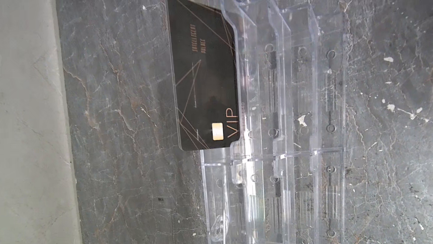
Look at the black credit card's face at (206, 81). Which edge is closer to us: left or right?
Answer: the left edge
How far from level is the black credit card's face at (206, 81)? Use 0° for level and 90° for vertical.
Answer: 51°
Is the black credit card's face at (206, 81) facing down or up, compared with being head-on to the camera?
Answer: up
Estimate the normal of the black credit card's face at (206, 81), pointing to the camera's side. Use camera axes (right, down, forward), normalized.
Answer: (0.46, -0.12, -0.88)
